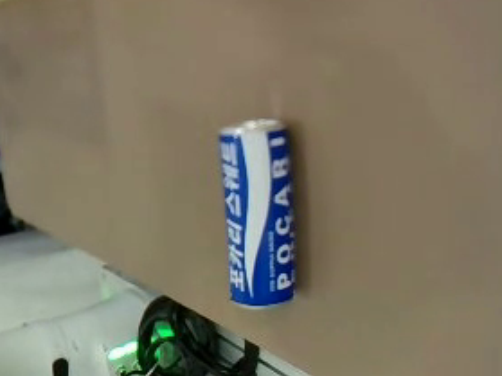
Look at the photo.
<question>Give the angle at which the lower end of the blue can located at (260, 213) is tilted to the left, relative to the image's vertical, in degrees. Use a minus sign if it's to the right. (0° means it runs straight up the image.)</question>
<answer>-3</answer>
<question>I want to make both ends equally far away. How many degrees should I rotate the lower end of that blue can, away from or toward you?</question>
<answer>Turn it toward me by 13°.</answer>
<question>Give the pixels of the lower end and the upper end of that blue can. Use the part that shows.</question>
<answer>(263, 306) and (253, 120)</answer>
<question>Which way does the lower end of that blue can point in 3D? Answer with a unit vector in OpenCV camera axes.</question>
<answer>x=0.06, y=0.98, z=0.19</answer>
